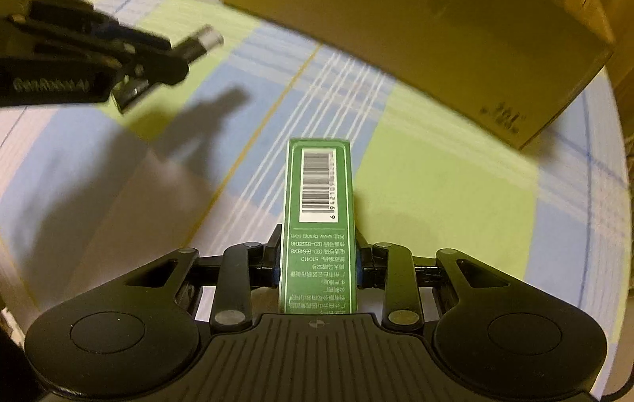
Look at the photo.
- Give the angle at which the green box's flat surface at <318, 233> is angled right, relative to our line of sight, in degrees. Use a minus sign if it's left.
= 1
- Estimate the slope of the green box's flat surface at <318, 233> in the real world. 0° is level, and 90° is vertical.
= 11°.
